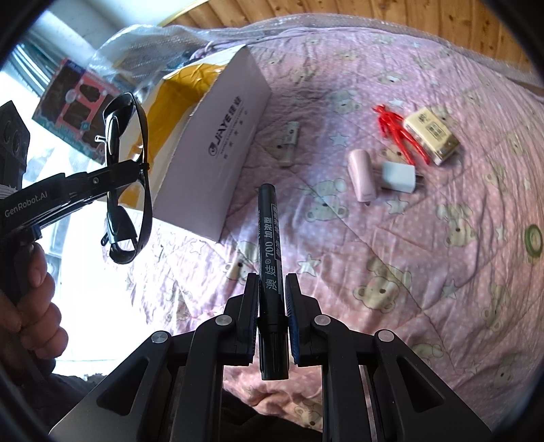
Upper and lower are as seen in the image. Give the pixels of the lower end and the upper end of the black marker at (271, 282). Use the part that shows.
(276, 380) and (266, 183)

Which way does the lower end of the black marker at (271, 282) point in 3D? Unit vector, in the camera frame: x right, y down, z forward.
x=0.05, y=0.80, z=-0.60

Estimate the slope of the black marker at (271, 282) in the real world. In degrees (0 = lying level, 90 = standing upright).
16 deg

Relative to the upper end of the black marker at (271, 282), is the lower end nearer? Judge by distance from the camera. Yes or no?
yes

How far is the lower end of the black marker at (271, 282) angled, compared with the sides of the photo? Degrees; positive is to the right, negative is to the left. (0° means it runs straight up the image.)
3

